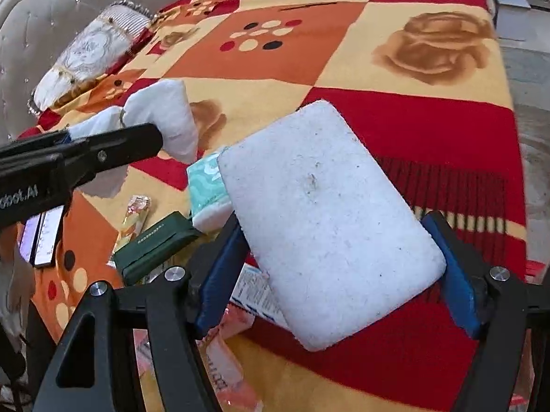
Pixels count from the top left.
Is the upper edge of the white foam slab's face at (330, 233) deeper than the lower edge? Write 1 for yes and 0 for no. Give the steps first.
Normal (right, down, forward): [-0.28, -0.33, -0.90]
Result: 1
